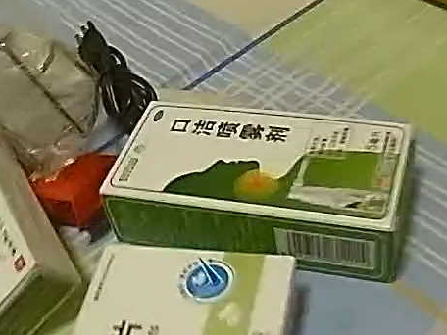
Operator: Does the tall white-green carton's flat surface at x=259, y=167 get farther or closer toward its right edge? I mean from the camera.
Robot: closer
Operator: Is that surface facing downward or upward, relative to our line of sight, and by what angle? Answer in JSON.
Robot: {"direction": "up", "degrees": 45}
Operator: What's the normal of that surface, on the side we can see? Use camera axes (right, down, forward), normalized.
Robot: (-0.16, -0.71, -0.69)
